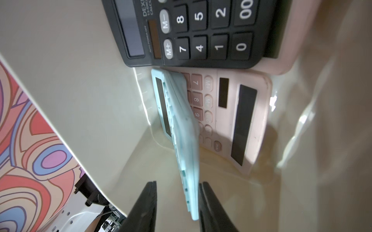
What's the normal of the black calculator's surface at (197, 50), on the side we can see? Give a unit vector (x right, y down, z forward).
(-0.44, 0.52, -0.73)

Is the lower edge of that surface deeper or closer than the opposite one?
deeper

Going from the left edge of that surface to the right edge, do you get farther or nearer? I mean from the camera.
nearer

